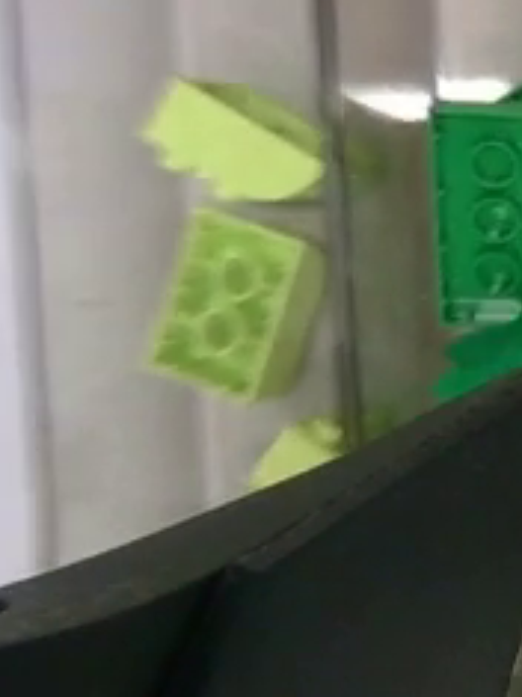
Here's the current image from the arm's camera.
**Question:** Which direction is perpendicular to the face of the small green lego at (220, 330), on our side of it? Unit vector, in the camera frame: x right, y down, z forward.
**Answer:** (-0.49, 0.15, -0.86)

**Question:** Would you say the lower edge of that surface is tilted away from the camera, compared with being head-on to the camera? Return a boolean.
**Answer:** true

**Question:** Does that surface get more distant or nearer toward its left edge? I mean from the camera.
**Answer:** more distant

